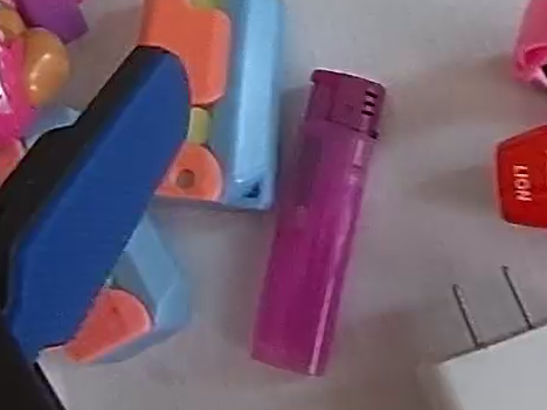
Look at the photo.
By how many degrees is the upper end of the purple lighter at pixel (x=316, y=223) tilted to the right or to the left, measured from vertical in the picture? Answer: 12° to the right
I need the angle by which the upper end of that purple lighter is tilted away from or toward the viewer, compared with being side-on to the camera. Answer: 1° away from the viewer
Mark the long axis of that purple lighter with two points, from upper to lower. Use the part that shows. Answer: (x=350, y=73) and (x=286, y=371)
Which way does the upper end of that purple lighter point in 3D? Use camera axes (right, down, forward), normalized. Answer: (0.24, -0.97, 0.02)
